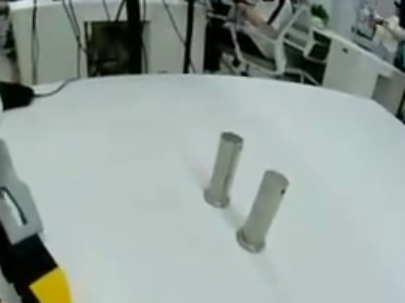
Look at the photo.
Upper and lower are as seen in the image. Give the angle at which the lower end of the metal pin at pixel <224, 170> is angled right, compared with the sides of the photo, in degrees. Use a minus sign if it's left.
-15
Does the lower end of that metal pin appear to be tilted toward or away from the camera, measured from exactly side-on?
Away
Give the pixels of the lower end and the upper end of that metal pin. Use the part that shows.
<214, 206> and <233, 133>
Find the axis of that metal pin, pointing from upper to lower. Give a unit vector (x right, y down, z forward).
[-0.20, 0.86, 0.47]
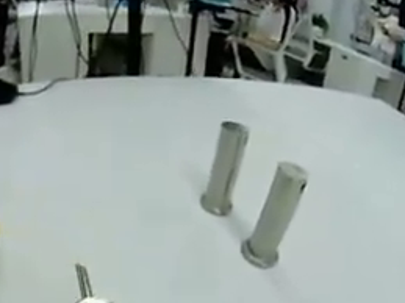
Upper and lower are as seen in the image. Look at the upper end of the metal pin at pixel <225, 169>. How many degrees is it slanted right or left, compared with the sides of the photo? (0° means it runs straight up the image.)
Right by 16°
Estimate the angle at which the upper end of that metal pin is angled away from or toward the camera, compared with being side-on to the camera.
Toward by 26°
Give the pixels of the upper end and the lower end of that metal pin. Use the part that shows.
<237, 123> and <212, 214>
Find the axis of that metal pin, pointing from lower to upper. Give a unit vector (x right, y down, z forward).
[0.22, -0.89, -0.41]
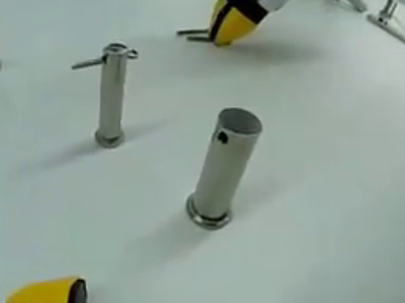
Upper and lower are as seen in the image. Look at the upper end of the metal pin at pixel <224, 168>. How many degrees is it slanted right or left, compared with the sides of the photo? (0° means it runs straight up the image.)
Right by 20°
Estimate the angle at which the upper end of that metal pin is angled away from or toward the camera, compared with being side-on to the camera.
Toward by 46°
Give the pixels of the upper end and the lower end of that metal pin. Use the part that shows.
<245, 110> and <202, 227>
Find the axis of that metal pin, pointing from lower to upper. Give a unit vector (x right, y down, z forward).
[0.21, -0.71, -0.68]
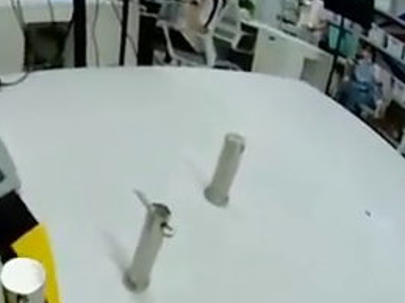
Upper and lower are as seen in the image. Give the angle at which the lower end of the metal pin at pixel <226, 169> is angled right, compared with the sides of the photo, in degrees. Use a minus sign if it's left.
-18
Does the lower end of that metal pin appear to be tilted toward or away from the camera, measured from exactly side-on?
Away
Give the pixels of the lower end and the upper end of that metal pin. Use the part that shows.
<213, 204> and <236, 134>
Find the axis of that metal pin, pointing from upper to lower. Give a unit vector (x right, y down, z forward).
[-0.27, 0.87, 0.41]
